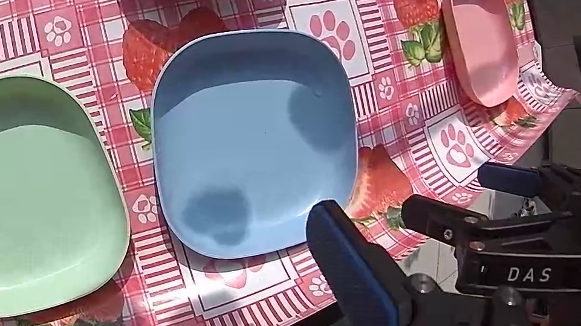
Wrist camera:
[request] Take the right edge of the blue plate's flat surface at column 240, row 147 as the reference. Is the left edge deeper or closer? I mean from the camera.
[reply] Closer
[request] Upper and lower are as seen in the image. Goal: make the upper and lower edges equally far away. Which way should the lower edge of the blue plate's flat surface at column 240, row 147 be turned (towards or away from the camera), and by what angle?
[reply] Turn it towards the camera by 3°
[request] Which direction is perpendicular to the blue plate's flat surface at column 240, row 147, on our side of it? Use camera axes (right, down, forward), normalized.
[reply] [0.47, 0.08, -0.88]
